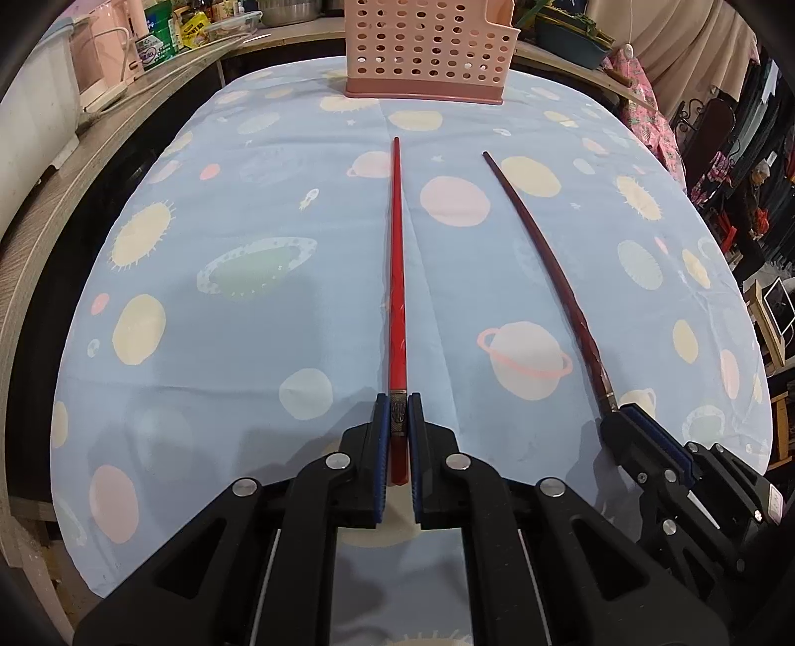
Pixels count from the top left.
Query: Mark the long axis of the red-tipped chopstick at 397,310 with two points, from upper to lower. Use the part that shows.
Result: 396,137 and 398,484
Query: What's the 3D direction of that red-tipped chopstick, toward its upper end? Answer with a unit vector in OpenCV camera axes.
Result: x=-0.01, y=-0.89, z=0.45
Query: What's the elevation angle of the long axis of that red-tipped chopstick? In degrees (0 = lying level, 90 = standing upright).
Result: 1°
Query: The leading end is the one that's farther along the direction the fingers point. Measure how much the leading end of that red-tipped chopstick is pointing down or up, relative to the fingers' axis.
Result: up by 47°
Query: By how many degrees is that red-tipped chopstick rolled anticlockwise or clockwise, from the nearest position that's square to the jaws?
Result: anticlockwise by 1°
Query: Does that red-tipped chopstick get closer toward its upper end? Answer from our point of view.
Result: no
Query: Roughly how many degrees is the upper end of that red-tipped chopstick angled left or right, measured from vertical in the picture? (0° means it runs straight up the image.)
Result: 0°
